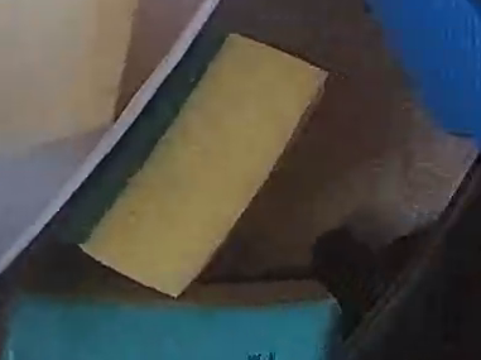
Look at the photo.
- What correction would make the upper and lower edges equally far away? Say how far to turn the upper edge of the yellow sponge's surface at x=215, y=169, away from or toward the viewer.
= turn it 3 degrees away from the viewer
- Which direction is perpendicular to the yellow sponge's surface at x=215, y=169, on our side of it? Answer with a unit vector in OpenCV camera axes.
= [0.01, 0.06, -1.00]
